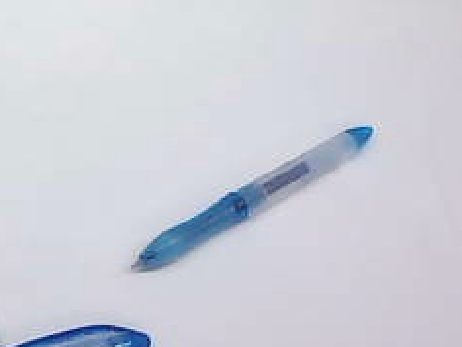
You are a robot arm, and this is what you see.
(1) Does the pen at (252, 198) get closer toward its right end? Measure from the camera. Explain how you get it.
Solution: Ends: right (373, 129); left (133, 266)
Axis, left to right (right, down, forward): [0.66, -0.37, 0.65]
Result: No.
